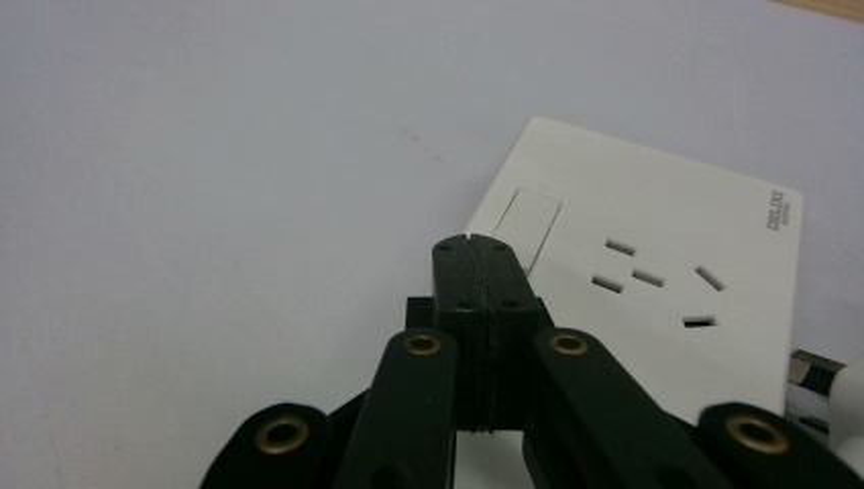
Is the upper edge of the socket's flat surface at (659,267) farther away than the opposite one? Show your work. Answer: Normal (right, down, forward): [-0.06, -0.54, -0.84]
Result: Yes.
